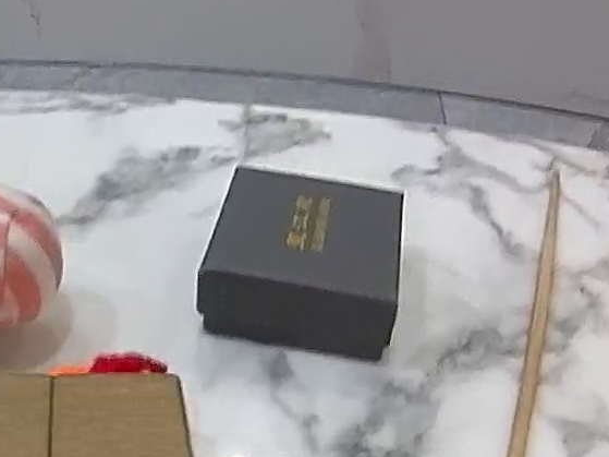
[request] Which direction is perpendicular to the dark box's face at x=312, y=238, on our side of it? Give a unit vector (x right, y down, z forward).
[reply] (0.11, -0.79, -0.61)
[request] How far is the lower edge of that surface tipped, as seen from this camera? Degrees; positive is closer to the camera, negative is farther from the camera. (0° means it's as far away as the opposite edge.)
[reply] 52
